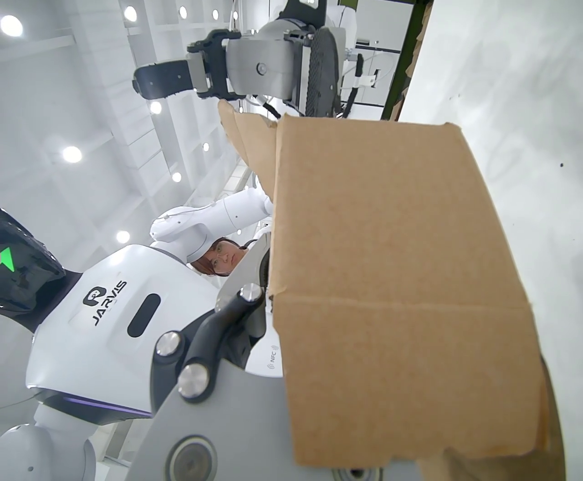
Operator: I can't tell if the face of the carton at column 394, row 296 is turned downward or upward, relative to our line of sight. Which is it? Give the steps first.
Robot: Normal (right, down, forward): (-0.01, -0.41, -0.91)
Result: upward
